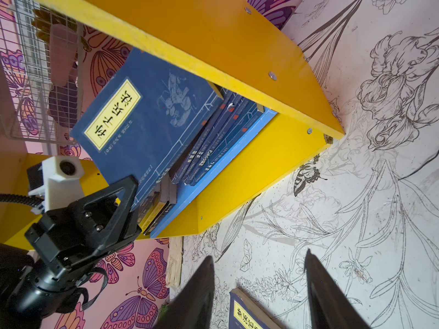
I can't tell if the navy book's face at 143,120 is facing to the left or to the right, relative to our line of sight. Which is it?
To the left.
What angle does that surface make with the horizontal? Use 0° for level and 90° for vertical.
35 degrees.
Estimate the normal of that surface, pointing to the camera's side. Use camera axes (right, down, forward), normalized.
x=-0.49, y=0.08, z=-0.87
